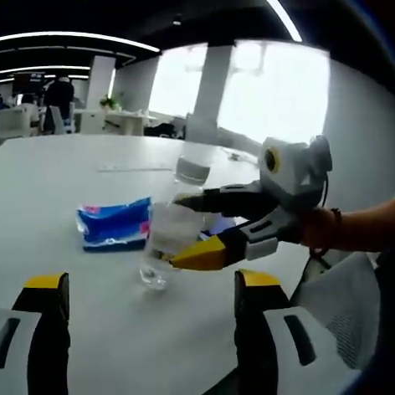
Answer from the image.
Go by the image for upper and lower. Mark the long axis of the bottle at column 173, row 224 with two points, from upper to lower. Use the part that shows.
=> column 196, row 160 and column 146, row 286
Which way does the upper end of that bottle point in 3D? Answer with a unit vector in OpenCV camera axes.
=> (0.35, -0.89, -0.29)
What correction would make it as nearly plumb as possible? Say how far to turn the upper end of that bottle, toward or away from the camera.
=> Turn it 8 degrees toward the camera.
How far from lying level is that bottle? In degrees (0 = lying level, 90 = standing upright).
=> 82 degrees.
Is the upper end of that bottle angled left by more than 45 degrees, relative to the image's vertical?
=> No.
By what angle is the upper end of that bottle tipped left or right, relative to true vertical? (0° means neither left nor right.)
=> 3 degrees right.
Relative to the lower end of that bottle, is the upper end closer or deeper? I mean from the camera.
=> Closer.
